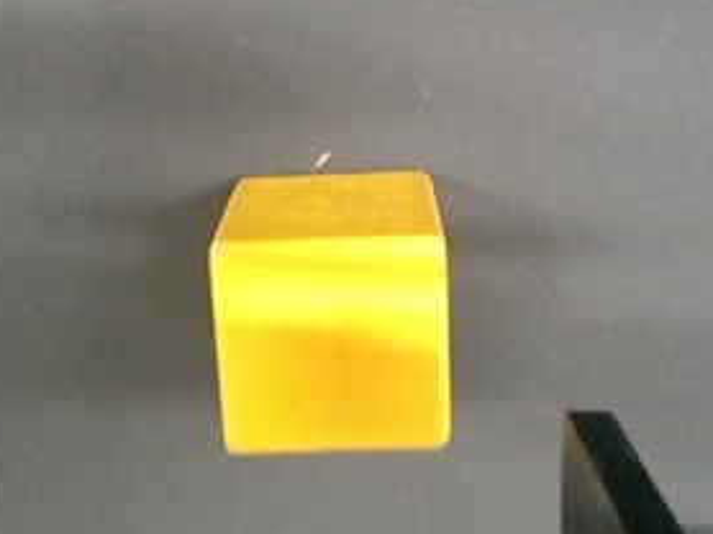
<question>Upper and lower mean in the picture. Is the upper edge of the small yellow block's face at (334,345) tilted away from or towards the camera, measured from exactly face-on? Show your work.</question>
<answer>Normal (right, down, forward): [0.04, 0.39, -0.92]
Result: Towards.</answer>
